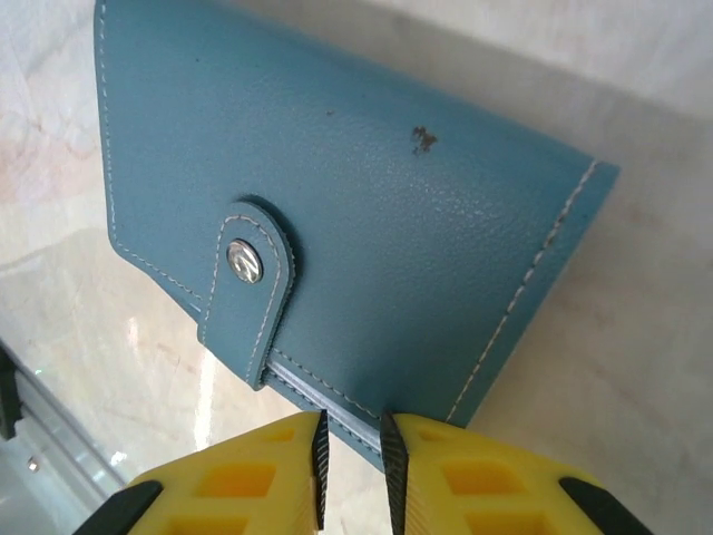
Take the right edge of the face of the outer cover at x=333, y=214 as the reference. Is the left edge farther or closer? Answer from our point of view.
Farther
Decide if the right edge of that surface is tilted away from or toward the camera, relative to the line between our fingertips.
Toward
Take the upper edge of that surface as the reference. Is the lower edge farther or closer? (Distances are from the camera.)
Farther
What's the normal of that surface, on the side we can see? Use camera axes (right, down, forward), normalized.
x=-0.55, y=0.35, z=-0.76
